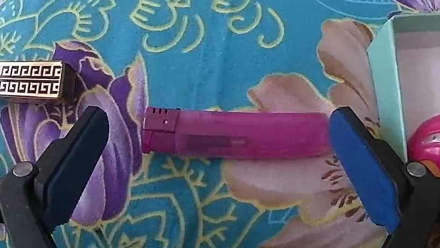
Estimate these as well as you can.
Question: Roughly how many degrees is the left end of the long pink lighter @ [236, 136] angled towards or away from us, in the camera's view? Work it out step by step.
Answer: Ends: left [142, 129]; right [331, 135]
Axis, right to left (right, down, forward): x=-1.00, y=-0.05, z=0.00
Result: 4° towards us

